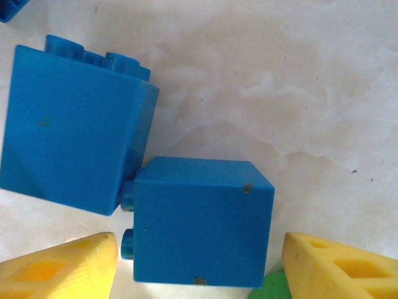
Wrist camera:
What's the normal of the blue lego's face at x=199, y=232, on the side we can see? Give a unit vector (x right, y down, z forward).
(0.00, 0.17, -0.99)

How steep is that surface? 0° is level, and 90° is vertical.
0 degrees.

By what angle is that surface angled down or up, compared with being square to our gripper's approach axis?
Up by 15 degrees.

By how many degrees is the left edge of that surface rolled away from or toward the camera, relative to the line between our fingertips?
0 degrees.

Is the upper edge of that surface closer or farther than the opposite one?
Closer.

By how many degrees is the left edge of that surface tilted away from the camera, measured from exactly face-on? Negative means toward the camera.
0

